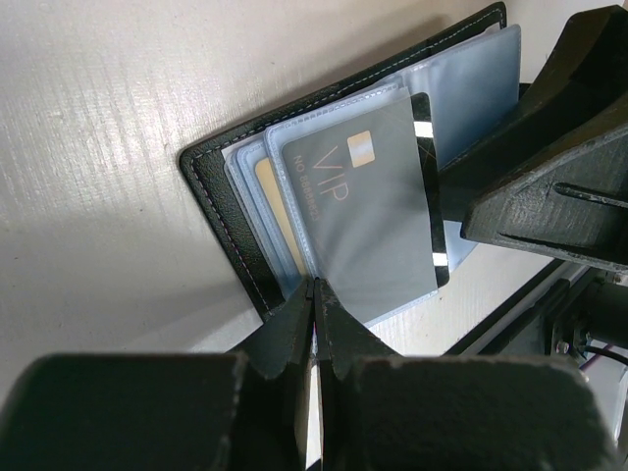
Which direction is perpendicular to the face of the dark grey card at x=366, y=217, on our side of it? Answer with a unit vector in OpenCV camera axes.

x=0.41, y=0.29, z=-0.87

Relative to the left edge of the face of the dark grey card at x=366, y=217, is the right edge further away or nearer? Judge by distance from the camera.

further away

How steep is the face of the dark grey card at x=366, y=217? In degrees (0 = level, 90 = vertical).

16°

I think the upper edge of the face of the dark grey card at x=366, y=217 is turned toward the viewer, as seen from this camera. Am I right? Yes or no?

yes

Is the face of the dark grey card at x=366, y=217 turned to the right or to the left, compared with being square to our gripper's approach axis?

right

